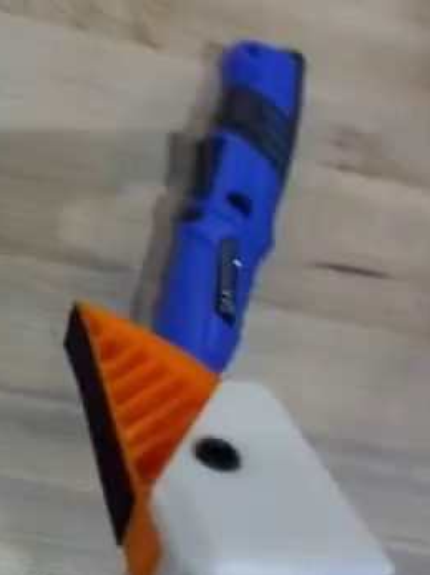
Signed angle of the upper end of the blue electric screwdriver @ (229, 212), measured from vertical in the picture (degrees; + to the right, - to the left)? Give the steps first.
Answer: Ends: upper (279, 43); lower (184, 362)
Result: 17
